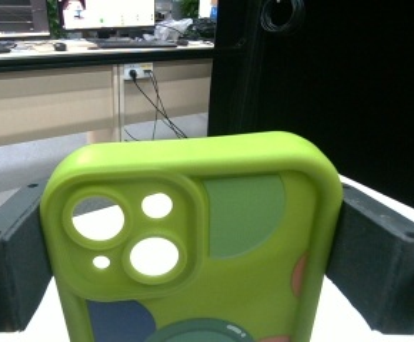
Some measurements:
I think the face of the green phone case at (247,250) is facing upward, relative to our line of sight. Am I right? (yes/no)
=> No.
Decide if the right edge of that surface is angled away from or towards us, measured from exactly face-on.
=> Away.
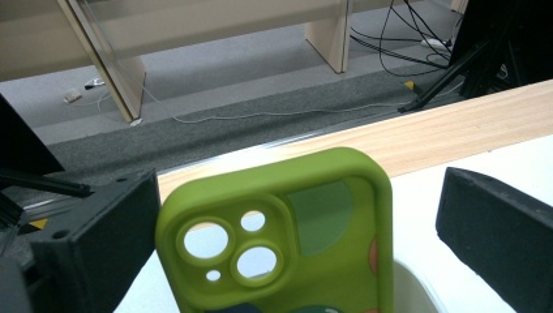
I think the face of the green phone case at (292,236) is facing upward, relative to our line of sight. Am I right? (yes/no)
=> No.
